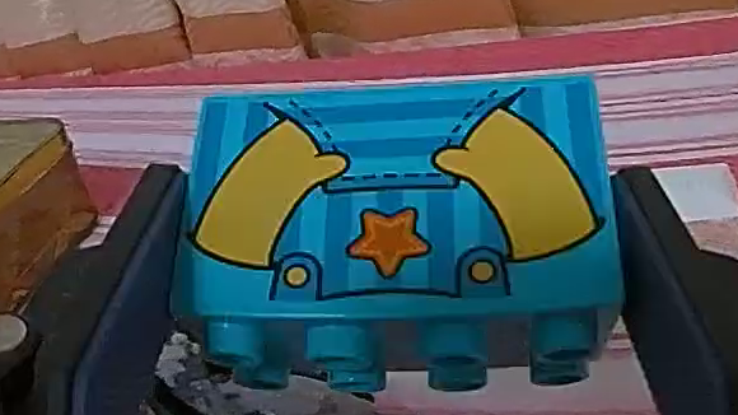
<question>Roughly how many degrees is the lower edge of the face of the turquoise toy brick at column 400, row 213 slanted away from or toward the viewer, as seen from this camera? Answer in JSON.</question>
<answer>{"direction": "toward", "degrees": 25}</answer>
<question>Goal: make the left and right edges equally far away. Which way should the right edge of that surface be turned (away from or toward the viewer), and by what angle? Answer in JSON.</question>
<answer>{"turn": "away", "degrees": 7}</answer>
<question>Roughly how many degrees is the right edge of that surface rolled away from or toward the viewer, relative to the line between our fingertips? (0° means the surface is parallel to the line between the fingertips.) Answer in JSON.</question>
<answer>{"direction": "toward", "degrees": 7}</answer>
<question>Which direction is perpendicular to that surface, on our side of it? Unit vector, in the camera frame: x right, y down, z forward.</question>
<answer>[-0.14, -0.43, -0.89]</answer>
